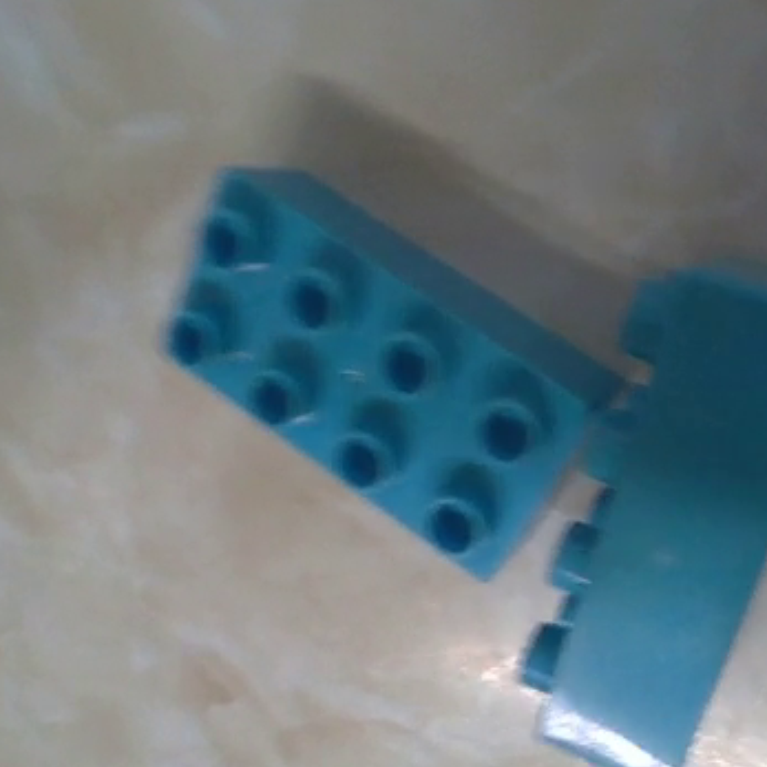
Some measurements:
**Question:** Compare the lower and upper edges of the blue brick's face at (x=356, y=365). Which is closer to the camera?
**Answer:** Upper

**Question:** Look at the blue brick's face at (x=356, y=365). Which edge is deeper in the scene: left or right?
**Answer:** Left

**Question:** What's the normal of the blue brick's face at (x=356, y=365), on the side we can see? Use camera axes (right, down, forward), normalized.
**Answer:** [-0.47, 0.16, -0.87]

